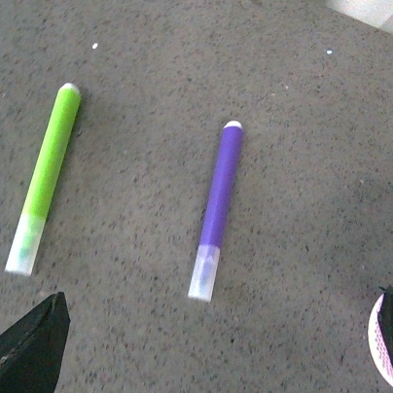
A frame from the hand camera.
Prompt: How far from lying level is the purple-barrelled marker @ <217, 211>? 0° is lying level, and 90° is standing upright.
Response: 1 degree

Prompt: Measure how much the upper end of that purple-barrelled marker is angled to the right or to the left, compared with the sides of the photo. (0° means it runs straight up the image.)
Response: 11 degrees to the right

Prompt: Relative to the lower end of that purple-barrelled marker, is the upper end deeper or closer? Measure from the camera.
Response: deeper

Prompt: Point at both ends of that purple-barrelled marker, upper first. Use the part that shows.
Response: <235, 121> and <199, 299>

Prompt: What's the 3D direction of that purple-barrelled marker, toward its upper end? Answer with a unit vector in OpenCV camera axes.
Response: [0.20, -0.91, 0.36]

